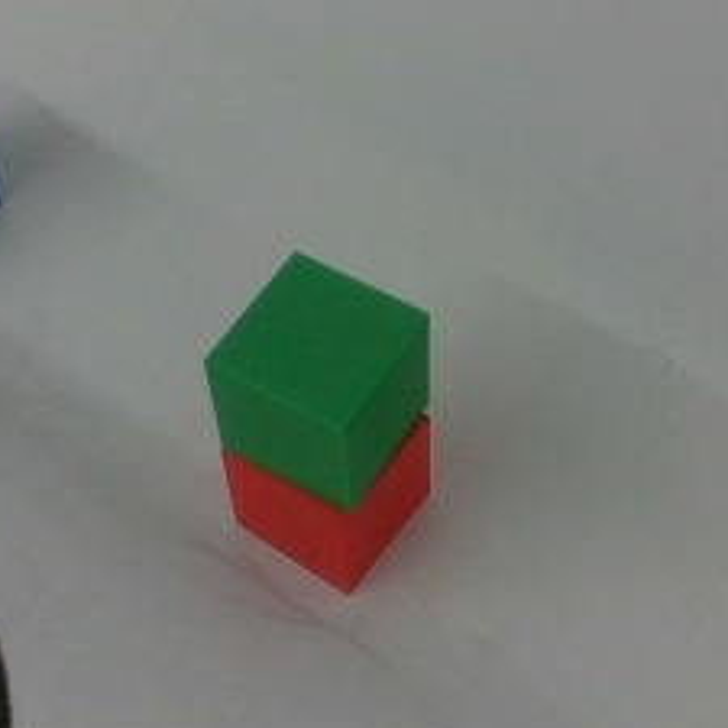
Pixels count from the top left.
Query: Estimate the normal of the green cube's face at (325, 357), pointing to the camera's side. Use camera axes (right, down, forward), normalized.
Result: [-0.04, -0.53, -0.85]
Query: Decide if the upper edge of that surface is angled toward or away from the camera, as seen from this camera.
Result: away
